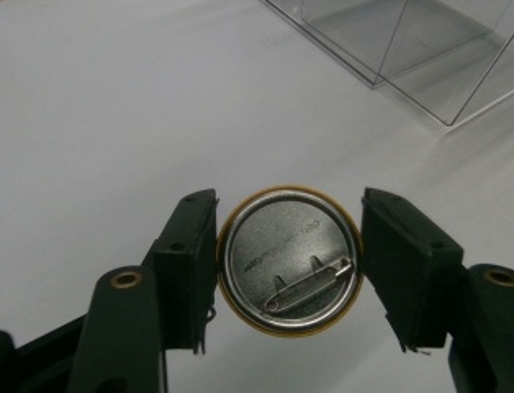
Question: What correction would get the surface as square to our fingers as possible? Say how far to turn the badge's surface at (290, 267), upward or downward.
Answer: turn it 29° down

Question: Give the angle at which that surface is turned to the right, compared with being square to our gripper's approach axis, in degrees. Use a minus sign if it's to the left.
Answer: -1

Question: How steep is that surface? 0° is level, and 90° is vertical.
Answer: 23°

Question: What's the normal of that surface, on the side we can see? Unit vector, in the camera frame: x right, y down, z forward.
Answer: x=0.00, y=-0.20, z=-0.98

